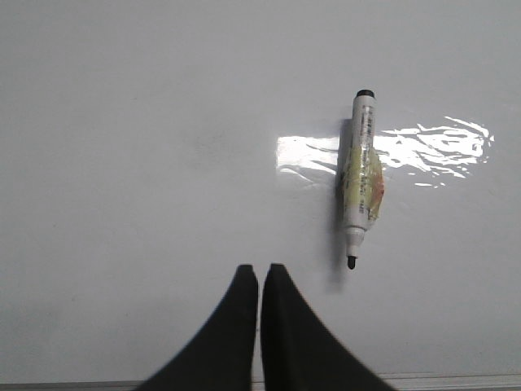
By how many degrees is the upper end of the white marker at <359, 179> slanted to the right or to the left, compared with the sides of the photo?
right by 4 degrees
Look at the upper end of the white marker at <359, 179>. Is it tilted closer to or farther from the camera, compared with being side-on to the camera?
farther
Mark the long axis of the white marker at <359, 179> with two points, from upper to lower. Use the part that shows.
<365, 90> and <353, 268>
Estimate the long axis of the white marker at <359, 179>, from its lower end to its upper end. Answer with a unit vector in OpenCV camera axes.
x=0.14, y=-0.94, z=0.30
